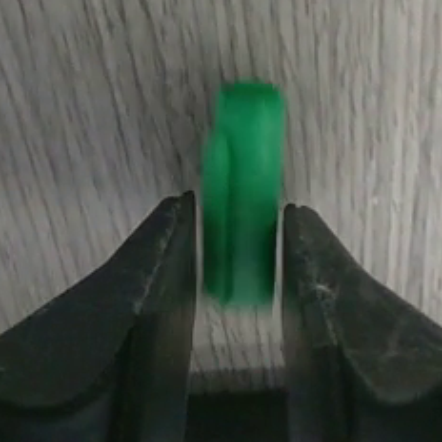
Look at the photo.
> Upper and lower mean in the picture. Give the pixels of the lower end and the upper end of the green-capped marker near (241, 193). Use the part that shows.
(237, 306) and (245, 83)
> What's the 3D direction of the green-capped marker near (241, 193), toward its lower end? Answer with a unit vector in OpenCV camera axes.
(-0.02, 0.88, 0.48)
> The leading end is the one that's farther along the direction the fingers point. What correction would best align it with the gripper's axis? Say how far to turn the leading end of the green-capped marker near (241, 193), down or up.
Turn it 62 degrees down
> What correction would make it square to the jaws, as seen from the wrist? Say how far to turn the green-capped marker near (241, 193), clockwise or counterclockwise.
Turn it 2 degrees counterclockwise
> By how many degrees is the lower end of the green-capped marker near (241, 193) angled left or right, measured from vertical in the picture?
2 degrees left
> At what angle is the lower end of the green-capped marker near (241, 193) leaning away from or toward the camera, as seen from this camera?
27 degrees away
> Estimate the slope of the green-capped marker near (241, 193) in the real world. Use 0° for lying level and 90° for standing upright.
15 degrees
